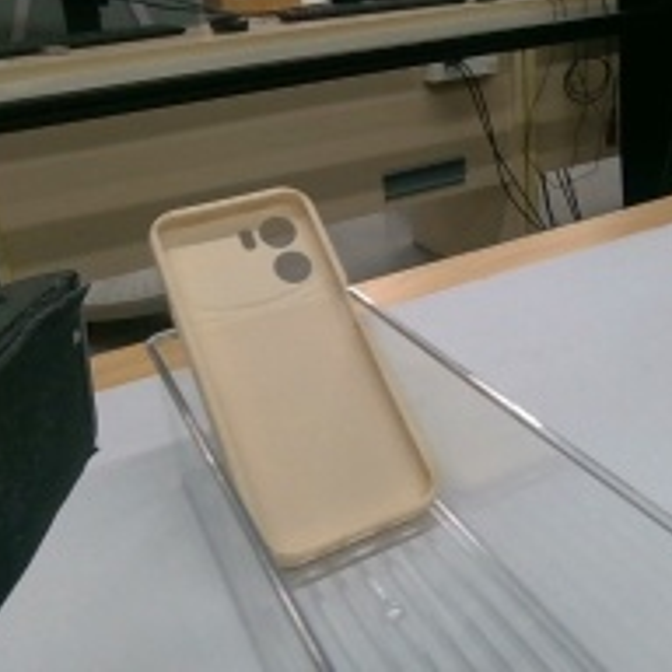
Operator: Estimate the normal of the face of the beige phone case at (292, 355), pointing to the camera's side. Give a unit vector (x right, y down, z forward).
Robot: x=0.15, y=-0.45, z=-0.88
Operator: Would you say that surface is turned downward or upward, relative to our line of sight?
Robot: Up
